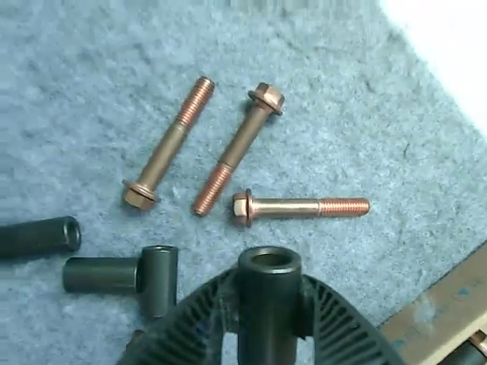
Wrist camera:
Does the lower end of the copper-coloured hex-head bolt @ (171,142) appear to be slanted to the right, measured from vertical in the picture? No.
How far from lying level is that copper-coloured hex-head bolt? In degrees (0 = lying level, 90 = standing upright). 6 degrees.
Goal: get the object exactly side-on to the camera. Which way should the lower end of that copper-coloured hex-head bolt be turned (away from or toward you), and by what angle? Turn it away from me by 8 degrees.
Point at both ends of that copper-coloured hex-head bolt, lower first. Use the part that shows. (133,206) and (209,79)
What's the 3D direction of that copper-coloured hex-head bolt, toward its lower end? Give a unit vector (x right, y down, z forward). x=-0.49, y=0.86, z=-0.14
